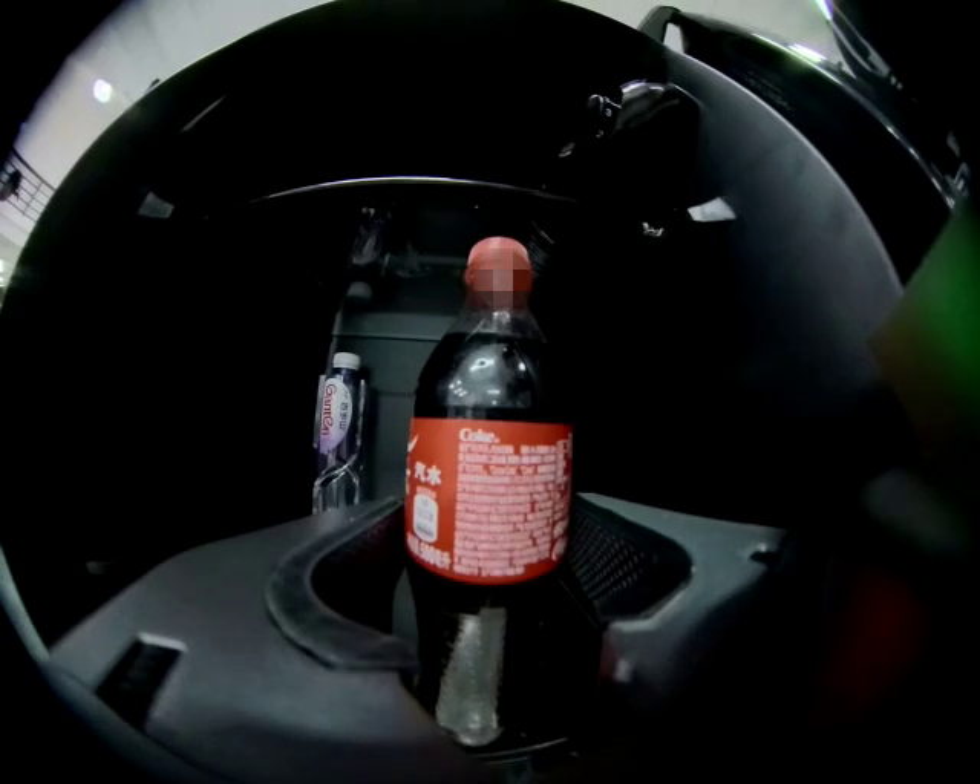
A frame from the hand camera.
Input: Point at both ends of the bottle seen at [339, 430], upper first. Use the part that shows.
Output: [349, 352] and [338, 511]
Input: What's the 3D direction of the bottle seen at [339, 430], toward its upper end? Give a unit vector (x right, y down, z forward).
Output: (0.05, -0.99, 0.13)
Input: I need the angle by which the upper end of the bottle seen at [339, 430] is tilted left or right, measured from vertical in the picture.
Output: 4° right
